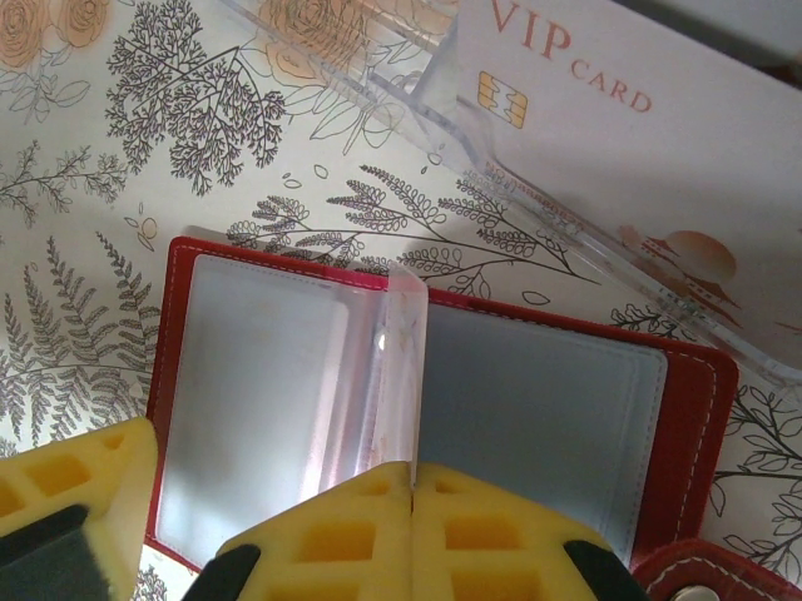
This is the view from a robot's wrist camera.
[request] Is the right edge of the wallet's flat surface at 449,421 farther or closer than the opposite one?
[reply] closer
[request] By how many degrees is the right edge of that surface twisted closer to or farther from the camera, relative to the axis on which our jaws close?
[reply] 26° closer
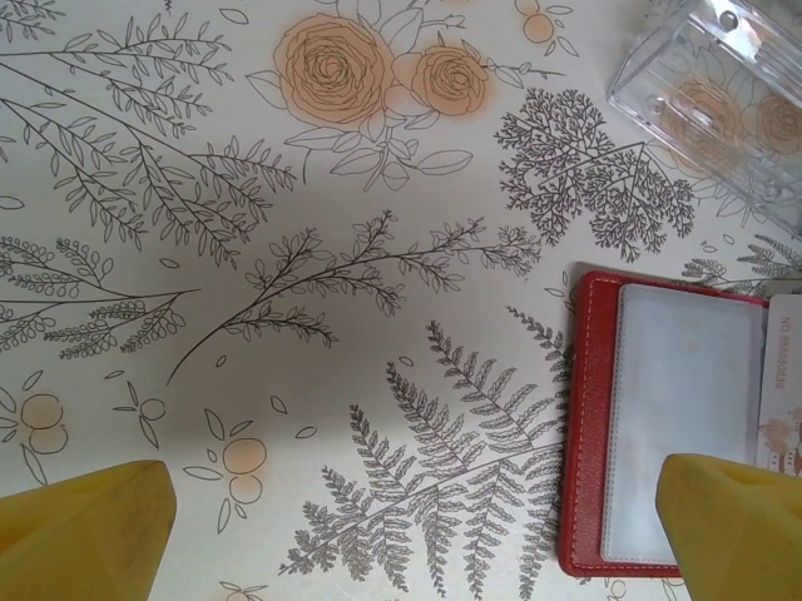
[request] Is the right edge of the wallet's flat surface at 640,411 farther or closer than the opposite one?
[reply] farther
